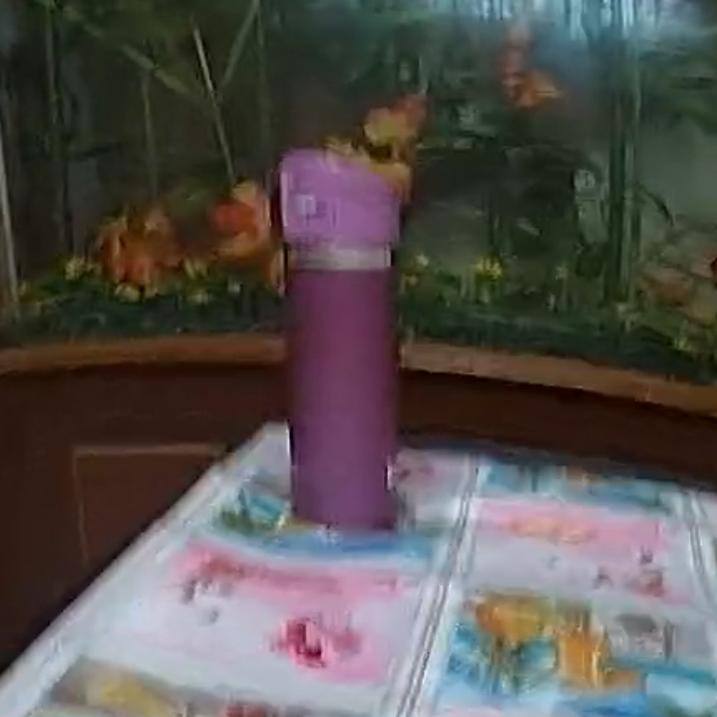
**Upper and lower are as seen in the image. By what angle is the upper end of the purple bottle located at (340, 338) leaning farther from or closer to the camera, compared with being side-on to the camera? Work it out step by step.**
Ends: upper (333, 150); lower (342, 529)
Axis, lower to upper (right, down, forward): [0.01, -0.98, -0.18]
Result: closer by 9°

